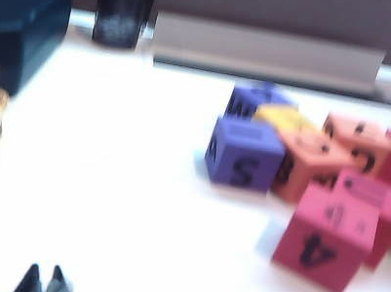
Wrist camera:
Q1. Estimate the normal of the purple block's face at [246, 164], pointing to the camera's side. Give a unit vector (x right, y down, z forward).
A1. [0.06, 0.54, -0.84]

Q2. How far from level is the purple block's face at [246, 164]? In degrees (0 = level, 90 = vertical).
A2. 89 degrees

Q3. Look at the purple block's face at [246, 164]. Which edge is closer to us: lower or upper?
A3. upper

